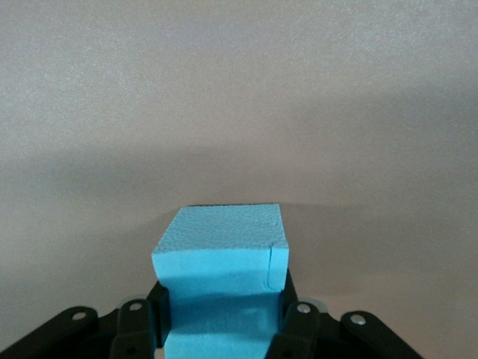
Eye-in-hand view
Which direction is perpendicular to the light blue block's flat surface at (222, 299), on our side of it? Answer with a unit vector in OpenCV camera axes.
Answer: [-0.06, 0.24, -0.97]
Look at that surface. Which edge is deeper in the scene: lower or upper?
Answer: the lower edge
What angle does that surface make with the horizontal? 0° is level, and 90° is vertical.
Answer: 2 degrees
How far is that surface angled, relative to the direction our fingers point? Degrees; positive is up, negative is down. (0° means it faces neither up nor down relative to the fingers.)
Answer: -9
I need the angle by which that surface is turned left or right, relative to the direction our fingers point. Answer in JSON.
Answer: {"direction": "left", "degrees": 2}
